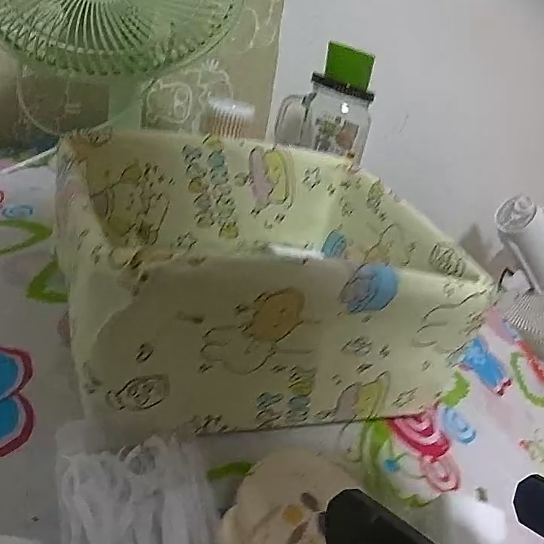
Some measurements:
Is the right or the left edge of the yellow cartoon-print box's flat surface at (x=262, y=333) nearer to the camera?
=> the left edge
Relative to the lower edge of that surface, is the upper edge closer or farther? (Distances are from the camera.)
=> closer
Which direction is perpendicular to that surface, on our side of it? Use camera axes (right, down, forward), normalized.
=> x=0.38, y=0.59, z=-0.71
